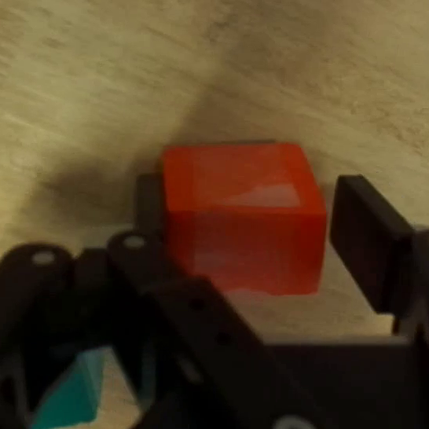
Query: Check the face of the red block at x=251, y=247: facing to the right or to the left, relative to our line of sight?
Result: Right
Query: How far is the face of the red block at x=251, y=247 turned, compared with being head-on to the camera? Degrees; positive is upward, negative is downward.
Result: -27
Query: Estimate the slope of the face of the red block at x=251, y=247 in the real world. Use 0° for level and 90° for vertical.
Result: 2°
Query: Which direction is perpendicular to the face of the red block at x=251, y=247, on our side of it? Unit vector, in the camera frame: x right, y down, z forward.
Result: [0.11, 0.39, -0.91]
